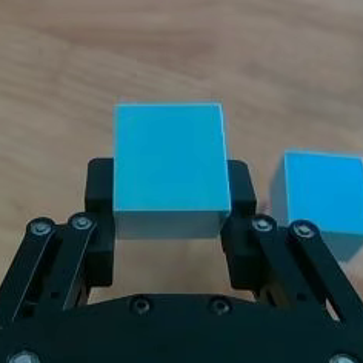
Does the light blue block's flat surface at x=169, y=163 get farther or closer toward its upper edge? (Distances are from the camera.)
Farther
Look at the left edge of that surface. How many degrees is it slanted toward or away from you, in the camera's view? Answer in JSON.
{"direction": "toward", "degrees": 2}
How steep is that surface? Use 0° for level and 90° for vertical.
4 deg
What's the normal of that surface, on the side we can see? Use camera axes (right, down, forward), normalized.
(0.05, -0.40, -0.92)
